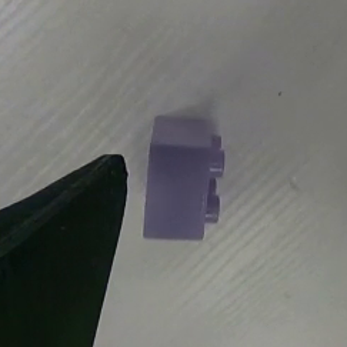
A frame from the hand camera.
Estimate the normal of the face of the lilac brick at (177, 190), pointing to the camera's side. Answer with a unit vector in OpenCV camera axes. x=-0.09, y=0.31, z=-0.94
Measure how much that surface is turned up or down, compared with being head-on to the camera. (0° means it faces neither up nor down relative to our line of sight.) 20° down
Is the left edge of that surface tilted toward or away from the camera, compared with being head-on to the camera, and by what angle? 5° away
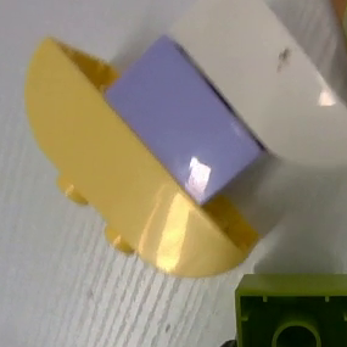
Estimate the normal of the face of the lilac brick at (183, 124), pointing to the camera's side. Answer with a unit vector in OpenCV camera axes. x=-0.27, y=0.05, z=-0.96
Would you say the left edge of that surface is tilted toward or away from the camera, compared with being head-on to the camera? away
